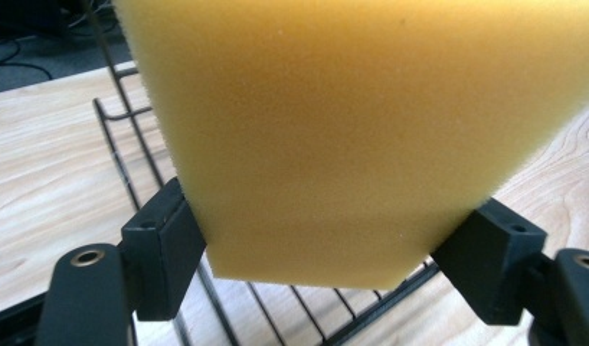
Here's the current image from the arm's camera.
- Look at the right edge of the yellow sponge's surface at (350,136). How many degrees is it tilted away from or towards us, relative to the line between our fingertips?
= towards us by 3 degrees
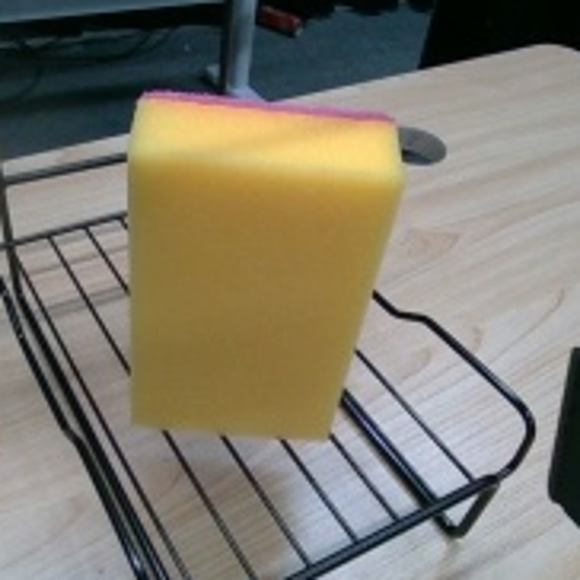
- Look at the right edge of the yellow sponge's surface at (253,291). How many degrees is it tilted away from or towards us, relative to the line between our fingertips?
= towards us by 2 degrees
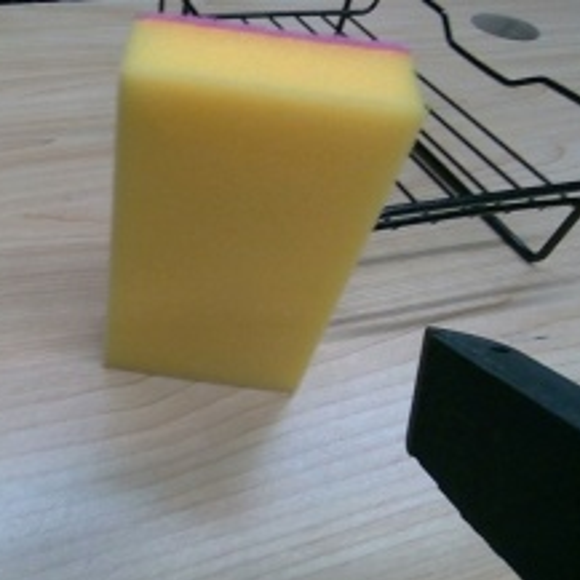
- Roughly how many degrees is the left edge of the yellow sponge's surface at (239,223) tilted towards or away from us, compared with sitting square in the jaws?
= away from us by 8 degrees
